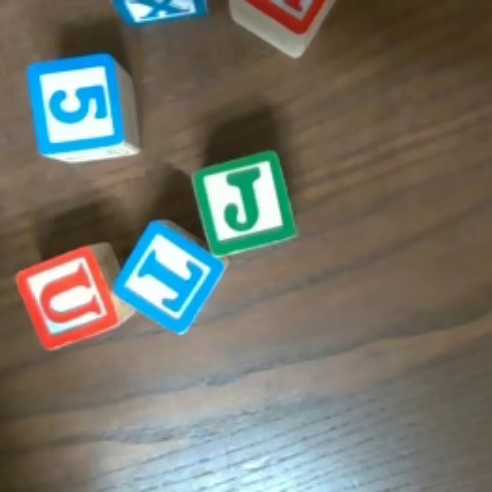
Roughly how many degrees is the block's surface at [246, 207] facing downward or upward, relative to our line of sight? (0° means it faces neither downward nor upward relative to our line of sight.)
0 degrees
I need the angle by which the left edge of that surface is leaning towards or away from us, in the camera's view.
1 degree away
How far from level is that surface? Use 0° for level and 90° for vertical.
1 degree
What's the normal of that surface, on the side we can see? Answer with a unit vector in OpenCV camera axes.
[-0.02, 0.05, -1.00]
